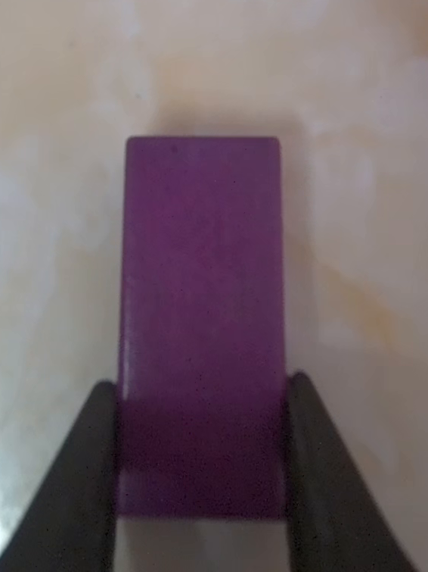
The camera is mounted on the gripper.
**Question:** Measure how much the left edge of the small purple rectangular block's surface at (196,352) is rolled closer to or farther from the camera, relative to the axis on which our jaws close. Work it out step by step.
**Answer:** Normal (right, down, forward): (0.05, 0.08, -1.00)
Line between the fingertips: (1.00, 0.00, 0.04)
Result: 0°

